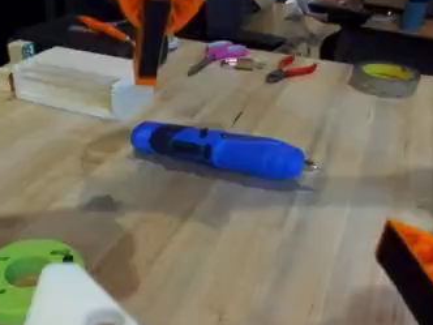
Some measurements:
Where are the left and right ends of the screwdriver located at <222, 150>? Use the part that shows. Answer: <131, 133> and <317, 168>
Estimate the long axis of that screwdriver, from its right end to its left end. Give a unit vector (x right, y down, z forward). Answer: [-0.94, -0.19, 0.27]
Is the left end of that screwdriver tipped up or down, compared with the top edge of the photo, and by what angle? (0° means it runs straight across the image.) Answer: up by 11°
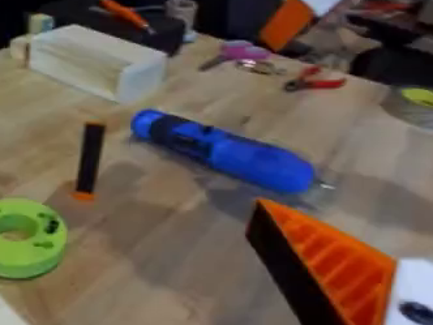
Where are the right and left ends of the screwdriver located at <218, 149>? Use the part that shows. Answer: <313, 184> and <133, 118>
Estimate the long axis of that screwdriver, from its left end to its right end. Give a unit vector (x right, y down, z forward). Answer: [0.89, 0.37, -0.25]
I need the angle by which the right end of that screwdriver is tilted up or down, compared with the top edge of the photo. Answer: down by 20°
